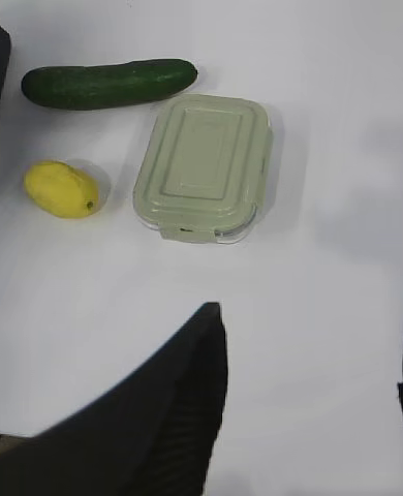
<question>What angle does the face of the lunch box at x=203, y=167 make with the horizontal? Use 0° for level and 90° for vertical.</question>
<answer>1 degree</answer>
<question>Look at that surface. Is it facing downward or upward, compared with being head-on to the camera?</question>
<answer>upward</answer>
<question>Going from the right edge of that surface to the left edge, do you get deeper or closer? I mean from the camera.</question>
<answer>deeper</answer>
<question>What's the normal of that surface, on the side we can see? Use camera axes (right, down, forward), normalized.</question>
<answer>(-0.16, -0.43, -0.89)</answer>
